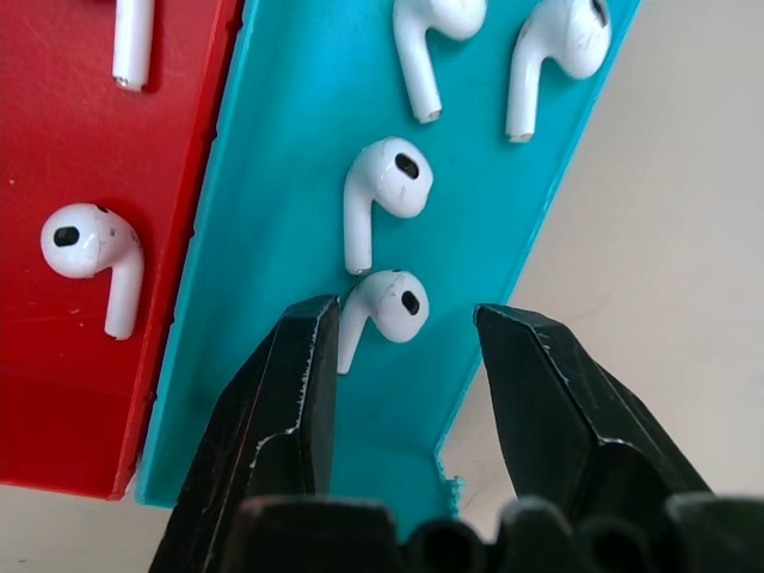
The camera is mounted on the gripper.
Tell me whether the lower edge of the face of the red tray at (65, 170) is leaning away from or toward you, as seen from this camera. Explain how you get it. Normal (right, down, forward): [0.10, 0.33, -0.94]
Result: Away
